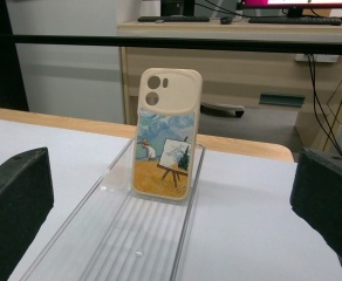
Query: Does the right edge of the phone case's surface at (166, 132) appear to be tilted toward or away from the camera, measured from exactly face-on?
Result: toward
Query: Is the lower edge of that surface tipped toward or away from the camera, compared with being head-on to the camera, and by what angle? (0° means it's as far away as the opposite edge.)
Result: 1° away
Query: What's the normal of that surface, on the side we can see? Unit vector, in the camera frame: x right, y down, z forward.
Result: (-0.19, 0.05, -0.98)
